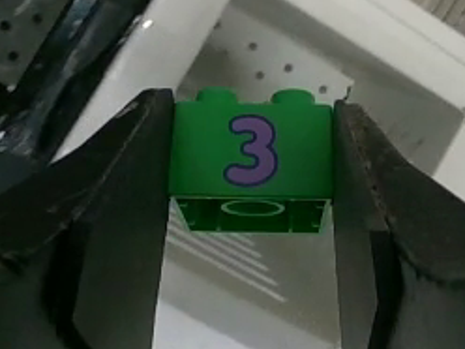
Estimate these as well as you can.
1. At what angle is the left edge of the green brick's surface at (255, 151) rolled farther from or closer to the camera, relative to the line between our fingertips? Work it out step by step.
Normal (right, down, forward): [-0.04, -0.16, -0.99]
Line between the fingertips: [1.00, 0.01, -0.07]
Result: Closer to the camera by 1°
